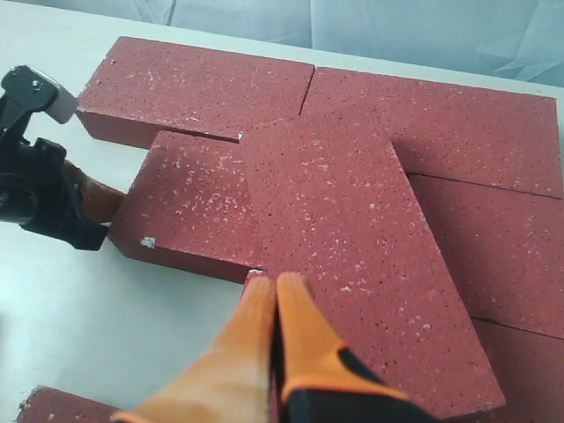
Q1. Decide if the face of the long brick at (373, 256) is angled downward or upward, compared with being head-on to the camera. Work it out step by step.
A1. Normal (right, down, forward): x=-0.07, y=-0.50, z=-0.86
Result: Up

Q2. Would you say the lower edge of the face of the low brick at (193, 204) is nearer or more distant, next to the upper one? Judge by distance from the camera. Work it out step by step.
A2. Normal (right, down, forward): x=-0.06, y=-0.50, z=-0.87
Result: Nearer

